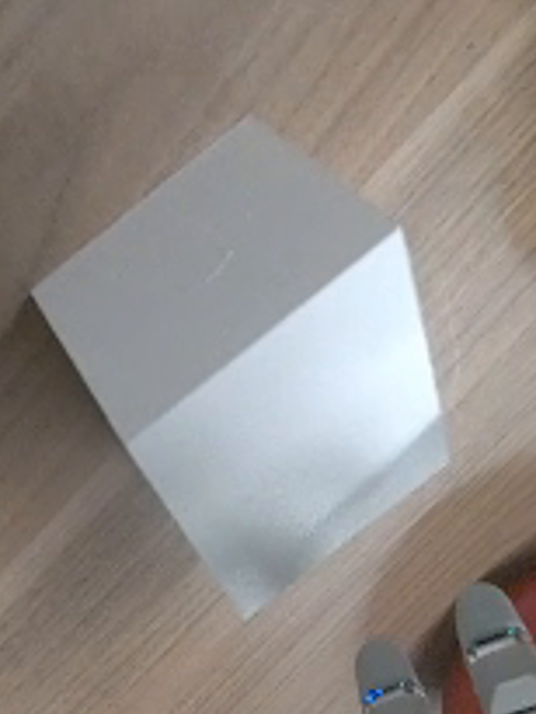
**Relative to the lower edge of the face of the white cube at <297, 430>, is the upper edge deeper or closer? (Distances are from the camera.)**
closer

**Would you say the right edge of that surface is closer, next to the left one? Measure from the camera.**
no

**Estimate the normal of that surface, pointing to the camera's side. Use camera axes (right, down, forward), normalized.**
[0.46, 0.44, -0.77]

